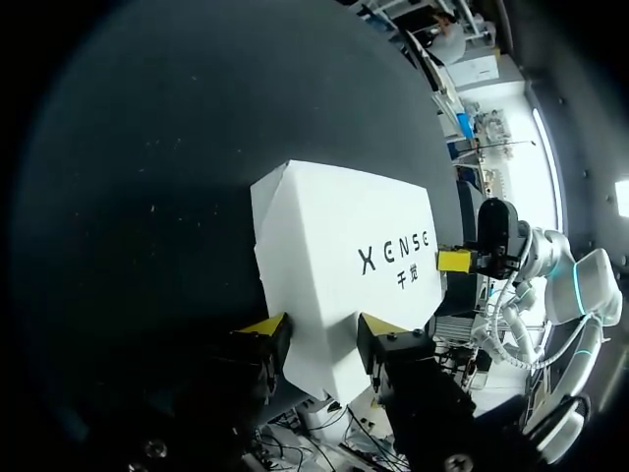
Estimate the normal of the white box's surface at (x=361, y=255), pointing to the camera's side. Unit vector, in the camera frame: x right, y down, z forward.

(0.63, -0.11, -0.77)

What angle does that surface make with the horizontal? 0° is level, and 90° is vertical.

2 deg

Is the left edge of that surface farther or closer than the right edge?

closer

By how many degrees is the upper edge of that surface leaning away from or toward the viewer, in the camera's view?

away from the viewer by 4 deg

